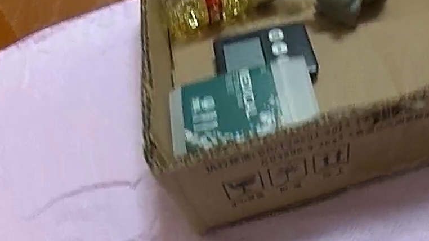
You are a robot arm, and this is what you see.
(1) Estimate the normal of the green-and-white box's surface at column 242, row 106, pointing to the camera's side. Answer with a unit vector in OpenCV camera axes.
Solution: x=-0.22, y=-0.52, z=-0.82
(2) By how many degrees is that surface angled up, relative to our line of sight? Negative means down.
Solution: 34
